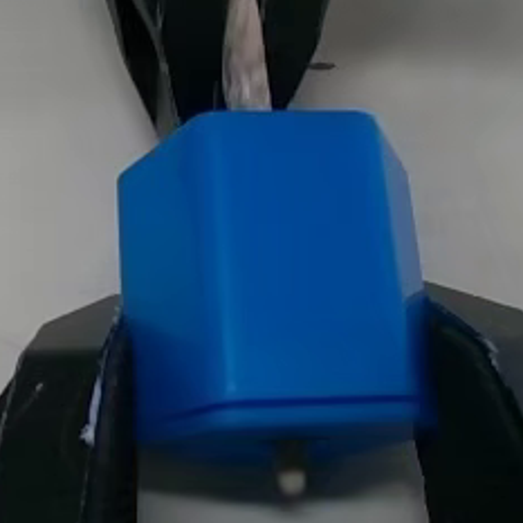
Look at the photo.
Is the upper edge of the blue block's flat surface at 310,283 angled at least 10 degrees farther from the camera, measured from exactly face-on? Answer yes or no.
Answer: Yes
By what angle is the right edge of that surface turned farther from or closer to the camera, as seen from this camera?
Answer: Farther by 17 degrees
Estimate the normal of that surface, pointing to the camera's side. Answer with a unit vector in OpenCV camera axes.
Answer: [0.22, -0.35, -0.91]
